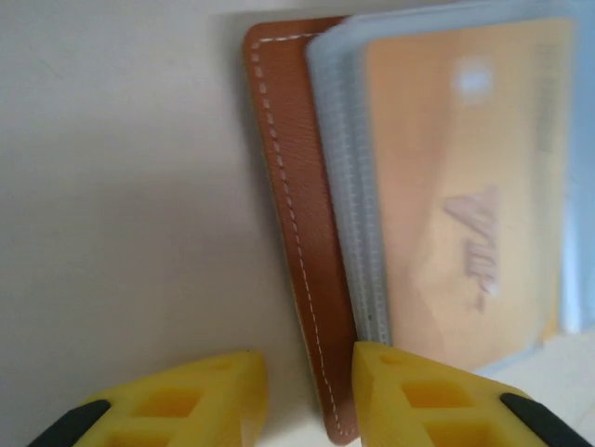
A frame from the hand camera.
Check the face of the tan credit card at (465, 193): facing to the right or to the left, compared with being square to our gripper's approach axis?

To the right

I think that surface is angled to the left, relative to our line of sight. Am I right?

No

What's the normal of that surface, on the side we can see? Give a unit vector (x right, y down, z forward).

x=0.36, y=0.13, z=-0.93

